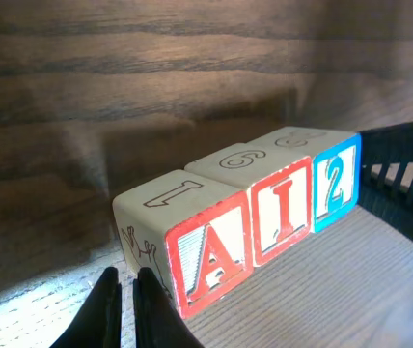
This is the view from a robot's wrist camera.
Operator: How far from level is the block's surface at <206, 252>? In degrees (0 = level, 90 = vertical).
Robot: 3 deg
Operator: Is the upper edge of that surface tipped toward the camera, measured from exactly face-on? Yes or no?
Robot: Yes
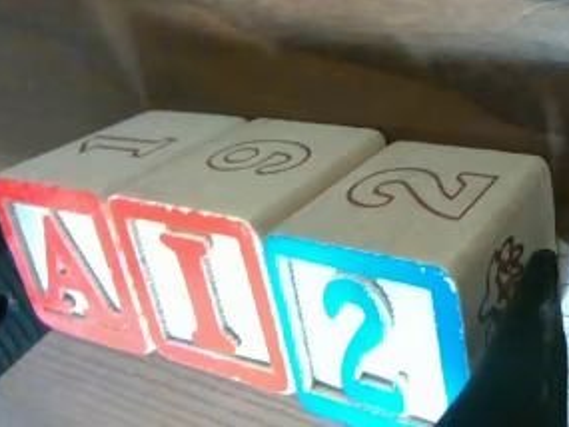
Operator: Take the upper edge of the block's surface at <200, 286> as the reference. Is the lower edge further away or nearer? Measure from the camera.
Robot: Further away
